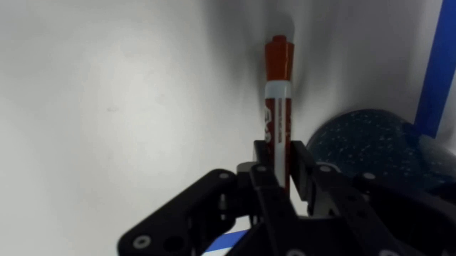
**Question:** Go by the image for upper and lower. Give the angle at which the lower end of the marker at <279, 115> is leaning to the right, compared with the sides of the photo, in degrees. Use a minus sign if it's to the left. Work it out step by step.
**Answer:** Ends: lower <281, 193>; upper <277, 35>
Result: 1

